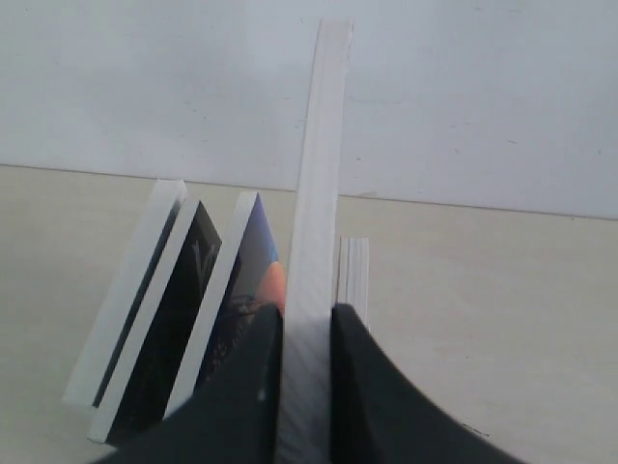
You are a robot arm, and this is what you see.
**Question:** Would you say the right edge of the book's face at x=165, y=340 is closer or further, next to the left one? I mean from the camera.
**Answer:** Further

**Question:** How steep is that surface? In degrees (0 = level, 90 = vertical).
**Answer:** 86°

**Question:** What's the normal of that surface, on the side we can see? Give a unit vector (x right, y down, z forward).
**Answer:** [0.97, 0.08, -0.22]

